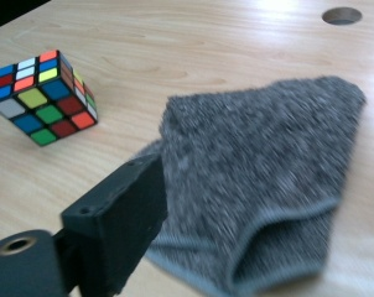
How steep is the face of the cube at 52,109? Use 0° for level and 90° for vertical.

89°.

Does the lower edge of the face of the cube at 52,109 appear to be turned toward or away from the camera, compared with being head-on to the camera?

Away from the camera.

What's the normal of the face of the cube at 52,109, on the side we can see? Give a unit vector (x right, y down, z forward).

(0.31, 0.63, -0.71)

